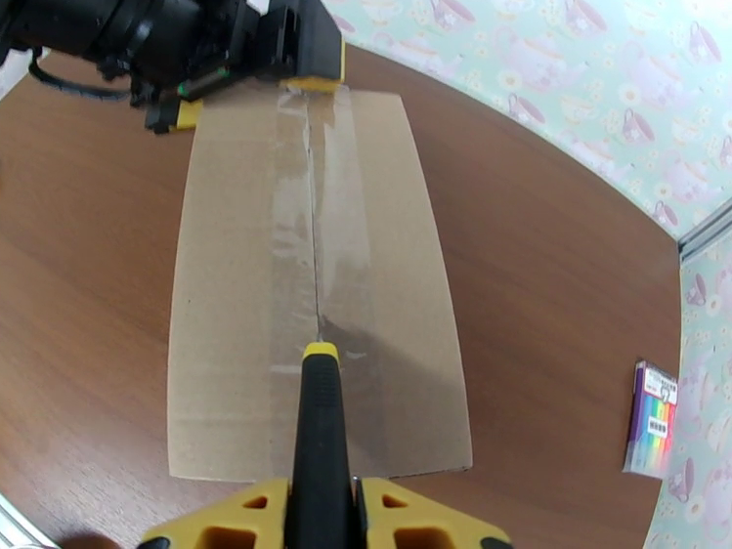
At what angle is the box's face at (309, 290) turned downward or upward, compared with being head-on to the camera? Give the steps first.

Normal (right, down, forward): x=0.23, y=-0.41, z=-0.88
Result: 22 deg upward

